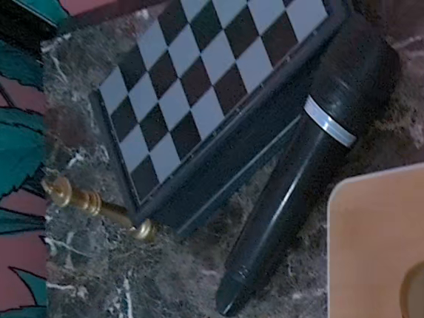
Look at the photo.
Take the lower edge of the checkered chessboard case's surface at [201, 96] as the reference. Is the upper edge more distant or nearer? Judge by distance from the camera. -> more distant
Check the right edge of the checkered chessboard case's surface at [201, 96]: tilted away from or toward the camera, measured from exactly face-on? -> toward the camera
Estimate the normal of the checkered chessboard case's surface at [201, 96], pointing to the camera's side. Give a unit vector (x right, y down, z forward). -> [-0.76, -0.32, -0.57]
